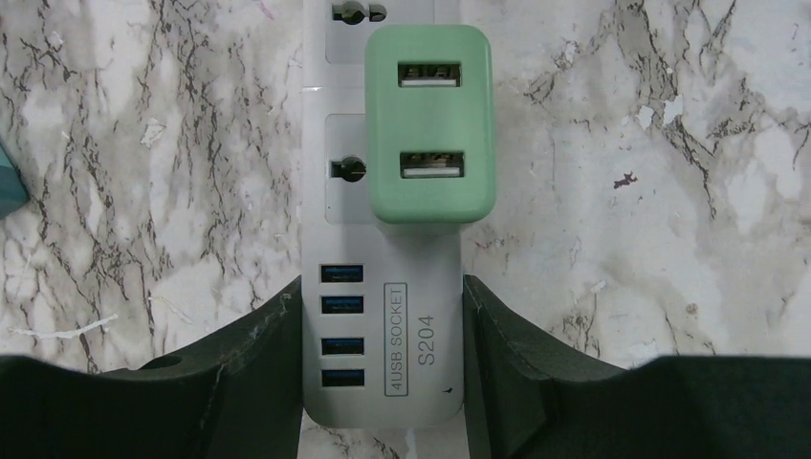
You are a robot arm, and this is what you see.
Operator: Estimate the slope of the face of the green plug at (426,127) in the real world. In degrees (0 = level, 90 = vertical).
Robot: 1°
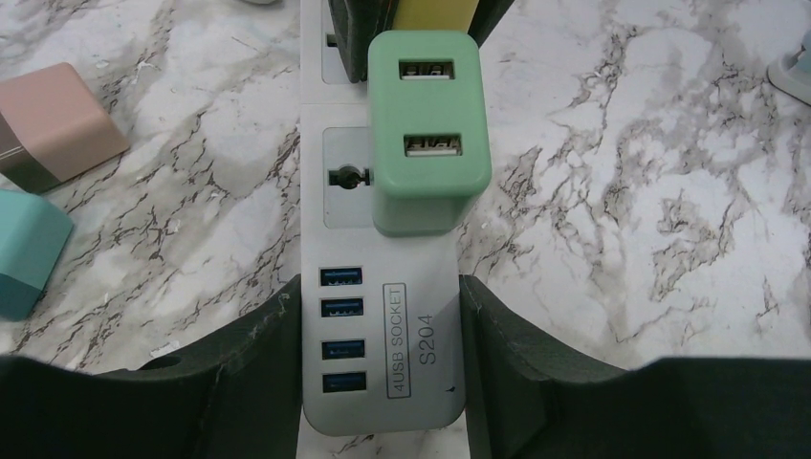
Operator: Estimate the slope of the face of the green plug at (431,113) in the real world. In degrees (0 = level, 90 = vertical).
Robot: 13°
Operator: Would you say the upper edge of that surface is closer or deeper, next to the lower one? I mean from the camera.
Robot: deeper
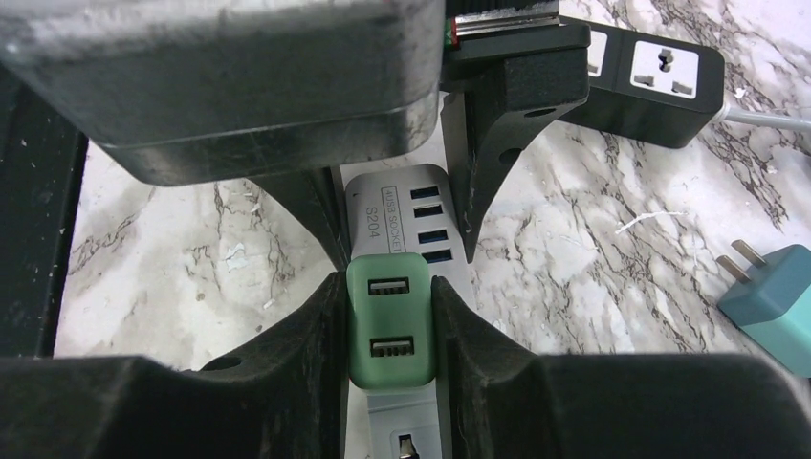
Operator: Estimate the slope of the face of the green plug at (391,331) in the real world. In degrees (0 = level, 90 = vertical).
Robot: 5°
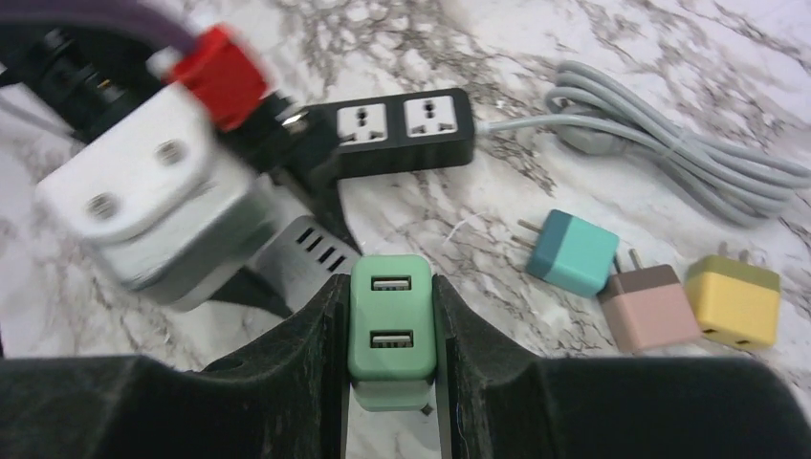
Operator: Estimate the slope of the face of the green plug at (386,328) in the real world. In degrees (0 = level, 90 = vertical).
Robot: 6°
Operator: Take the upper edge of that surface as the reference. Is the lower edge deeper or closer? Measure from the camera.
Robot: closer
